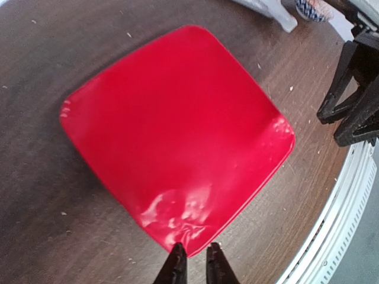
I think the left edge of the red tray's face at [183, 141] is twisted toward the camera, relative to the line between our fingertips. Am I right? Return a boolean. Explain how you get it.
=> Normal (right, down, forward): x=0.23, y=-0.19, z=-0.95
Line between the fingertips: x=1.00, y=0.00, z=-0.04
Result: True
